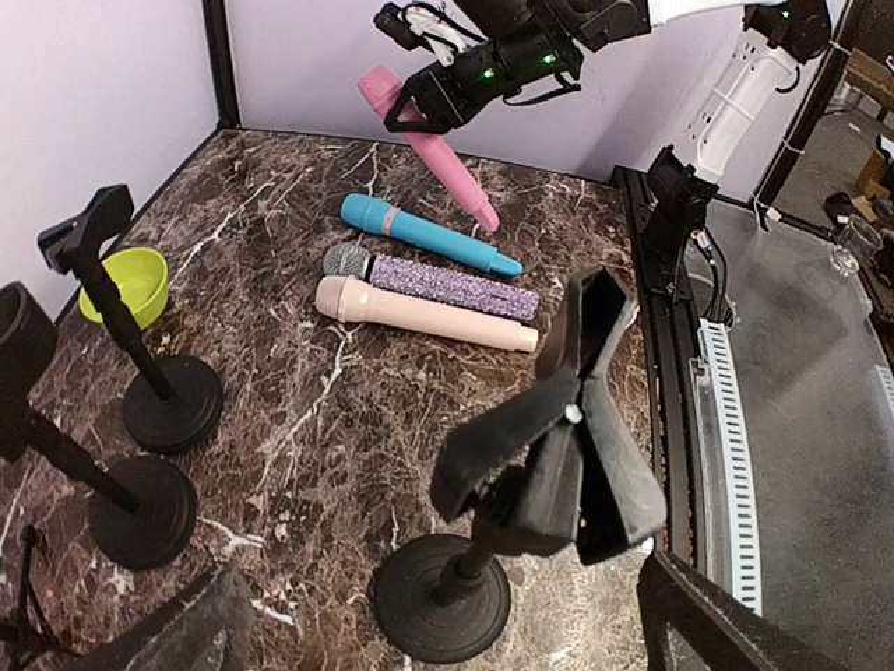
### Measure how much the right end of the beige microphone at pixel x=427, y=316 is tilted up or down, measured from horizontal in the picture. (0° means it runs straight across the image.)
down by 12°

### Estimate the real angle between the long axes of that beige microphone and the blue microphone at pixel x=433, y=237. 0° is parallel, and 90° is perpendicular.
13°

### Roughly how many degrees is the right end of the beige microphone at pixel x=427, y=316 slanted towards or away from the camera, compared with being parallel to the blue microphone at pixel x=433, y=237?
away from the camera by 9°

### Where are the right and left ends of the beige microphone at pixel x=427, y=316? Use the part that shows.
x=537, y=341 and x=316, y=292

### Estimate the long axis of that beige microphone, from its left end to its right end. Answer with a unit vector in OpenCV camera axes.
(0.98, 0.22, 0.04)

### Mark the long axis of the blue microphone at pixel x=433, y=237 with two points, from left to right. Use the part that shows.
x=342, y=205 and x=522, y=272

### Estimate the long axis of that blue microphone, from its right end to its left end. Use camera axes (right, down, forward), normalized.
(-0.92, -0.37, 0.11)

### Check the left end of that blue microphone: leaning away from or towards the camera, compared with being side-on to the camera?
away from the camera

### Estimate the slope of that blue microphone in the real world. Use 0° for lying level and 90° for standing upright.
3°

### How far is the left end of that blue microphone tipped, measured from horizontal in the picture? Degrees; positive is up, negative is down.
20

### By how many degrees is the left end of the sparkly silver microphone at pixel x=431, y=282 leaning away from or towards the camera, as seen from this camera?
away from the camera by 4°

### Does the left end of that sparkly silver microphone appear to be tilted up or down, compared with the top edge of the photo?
up

